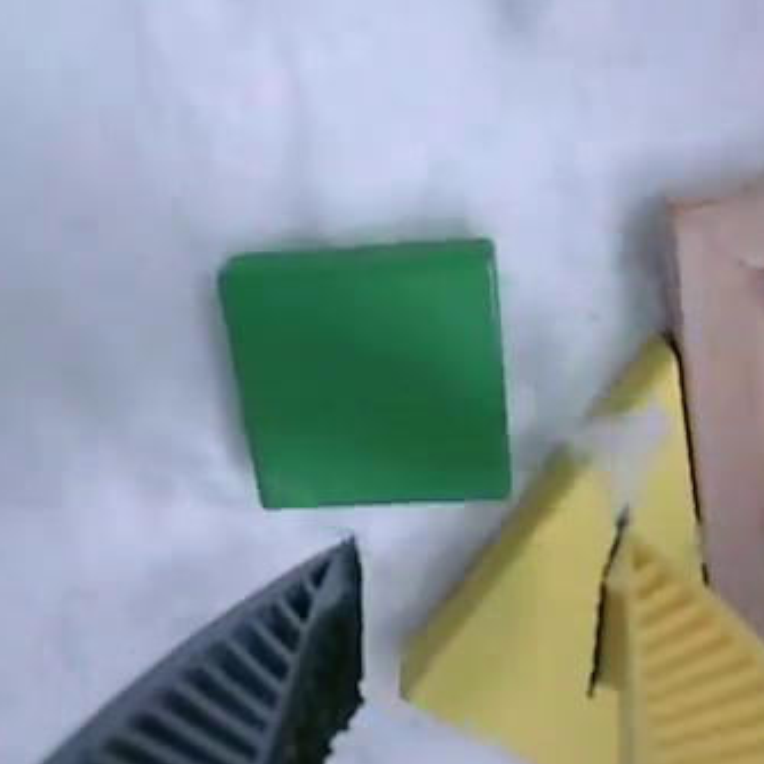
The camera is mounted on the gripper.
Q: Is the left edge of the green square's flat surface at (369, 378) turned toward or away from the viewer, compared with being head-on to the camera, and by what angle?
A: Away by 5°.
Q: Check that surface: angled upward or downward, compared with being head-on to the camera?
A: Down.
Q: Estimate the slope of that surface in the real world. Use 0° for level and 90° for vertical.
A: 1°.
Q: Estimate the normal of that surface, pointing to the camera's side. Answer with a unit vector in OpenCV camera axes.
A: (-0.07, 0.42, -0.91)
